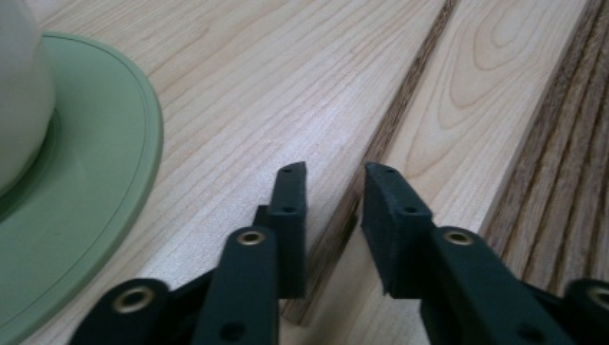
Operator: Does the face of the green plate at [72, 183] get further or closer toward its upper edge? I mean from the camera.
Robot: Further
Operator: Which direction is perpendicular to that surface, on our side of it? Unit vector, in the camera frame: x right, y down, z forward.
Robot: (0.01, -0.50, -0.87)
